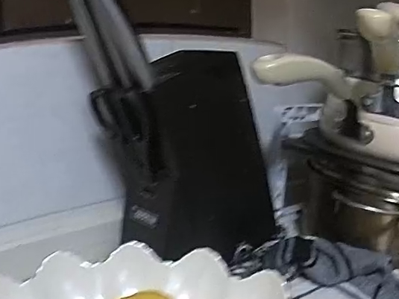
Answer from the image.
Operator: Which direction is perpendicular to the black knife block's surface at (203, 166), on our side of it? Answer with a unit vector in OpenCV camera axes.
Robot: x=0.61, y=0.16, z=-0.78
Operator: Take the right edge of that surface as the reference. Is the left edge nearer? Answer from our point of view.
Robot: Yes.
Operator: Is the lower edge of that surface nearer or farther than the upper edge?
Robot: Farther.
